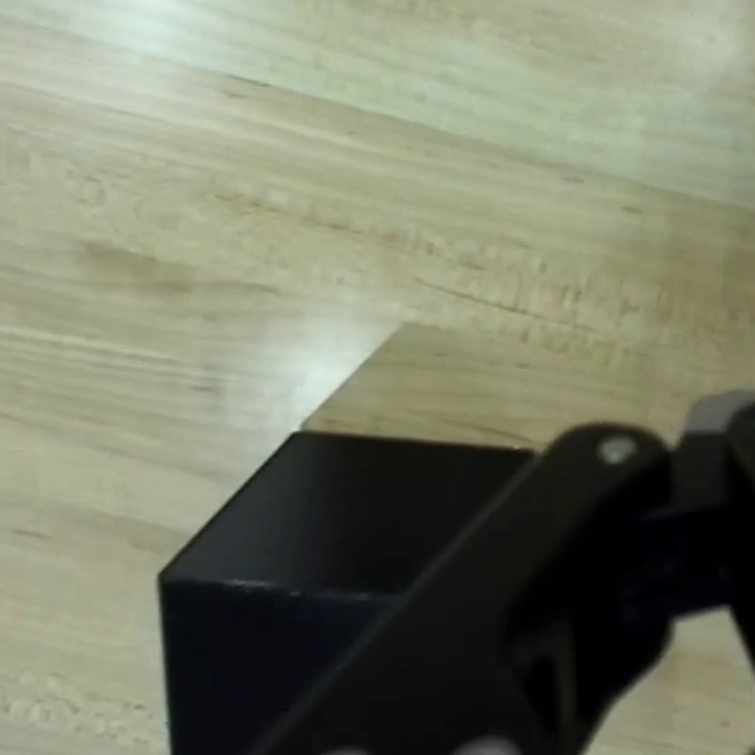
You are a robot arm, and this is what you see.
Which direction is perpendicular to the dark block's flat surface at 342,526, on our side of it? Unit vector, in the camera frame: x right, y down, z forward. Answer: [-0.03, -0.91, -0.41]
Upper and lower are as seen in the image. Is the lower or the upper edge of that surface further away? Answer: upper
